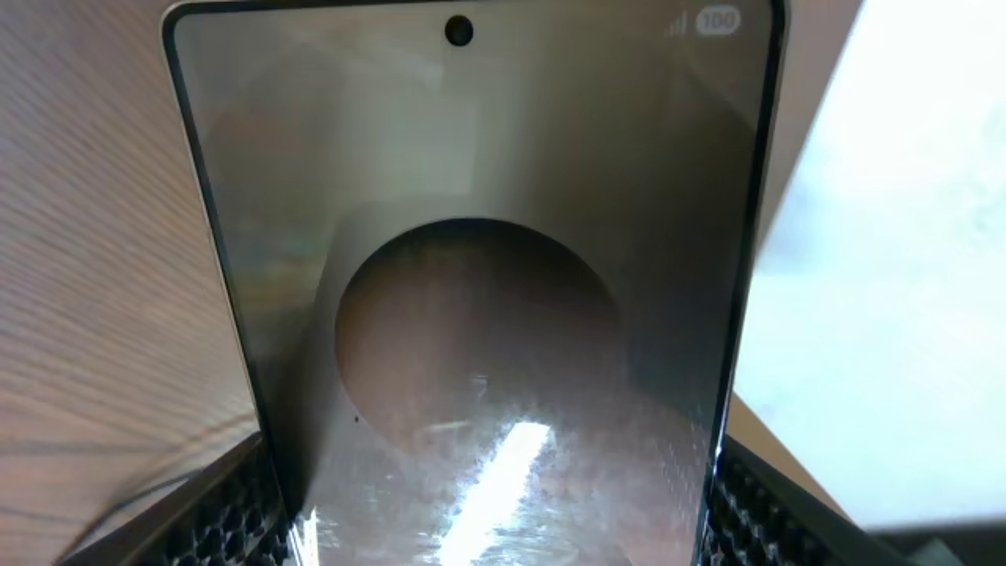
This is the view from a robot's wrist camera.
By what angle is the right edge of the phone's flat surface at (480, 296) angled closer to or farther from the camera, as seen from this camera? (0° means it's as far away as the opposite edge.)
7 degrees closer
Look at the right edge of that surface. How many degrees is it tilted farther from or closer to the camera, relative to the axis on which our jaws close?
4 degrees closer
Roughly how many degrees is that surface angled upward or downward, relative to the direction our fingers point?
4 degrees up
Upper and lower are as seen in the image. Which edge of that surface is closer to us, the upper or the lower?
upper
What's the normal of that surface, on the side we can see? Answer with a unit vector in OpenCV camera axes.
x=-0.07, y=0.37, z=-0.93
